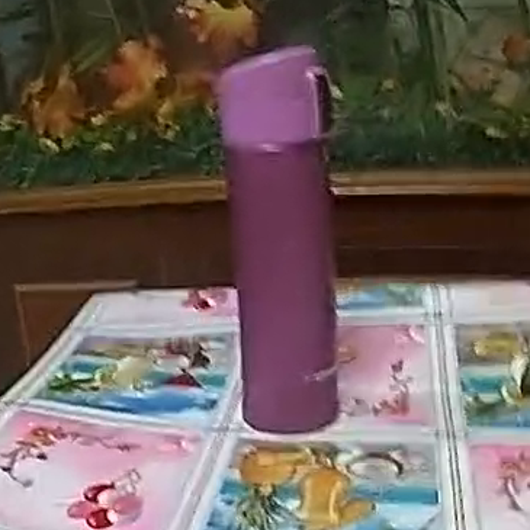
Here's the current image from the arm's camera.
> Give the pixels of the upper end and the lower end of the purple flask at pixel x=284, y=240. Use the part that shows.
x=267, y=49 and x=288, y=433
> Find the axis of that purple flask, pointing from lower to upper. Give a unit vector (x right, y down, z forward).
(-0.04, -0.96, -0.28)
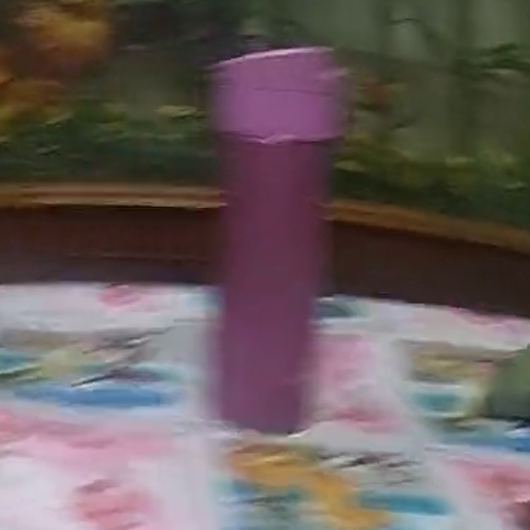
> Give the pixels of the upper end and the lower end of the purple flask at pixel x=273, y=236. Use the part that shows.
x=273, y=42 and x=260, y=432
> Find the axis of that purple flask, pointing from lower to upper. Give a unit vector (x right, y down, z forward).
(0.07, -0.97, -0.25)
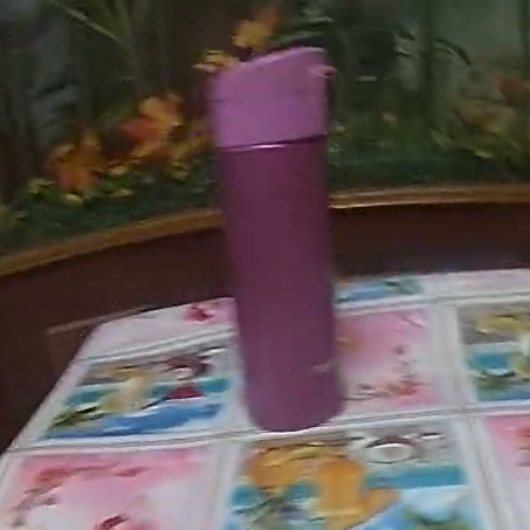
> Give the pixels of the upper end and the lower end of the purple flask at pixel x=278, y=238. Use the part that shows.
x=269, y=50 and x=297, y=430
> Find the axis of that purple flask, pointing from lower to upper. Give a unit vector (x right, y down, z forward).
(-0.11, -0.95, -0.28)
